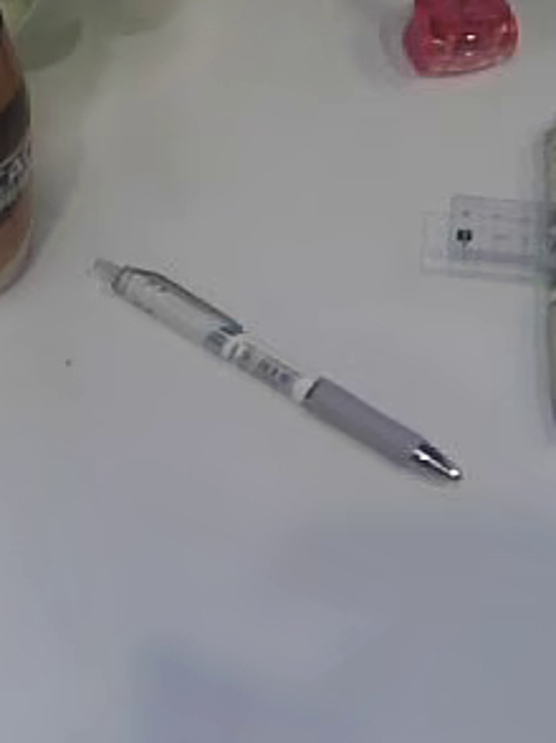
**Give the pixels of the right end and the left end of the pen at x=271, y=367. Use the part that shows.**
x=458, y=482 and x=99, y=259

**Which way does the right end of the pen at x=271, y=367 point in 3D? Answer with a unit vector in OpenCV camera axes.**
[0.80, 0.54, -0.27]

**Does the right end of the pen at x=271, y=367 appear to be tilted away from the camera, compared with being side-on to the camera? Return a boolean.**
False

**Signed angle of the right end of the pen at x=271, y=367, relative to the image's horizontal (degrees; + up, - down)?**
-32

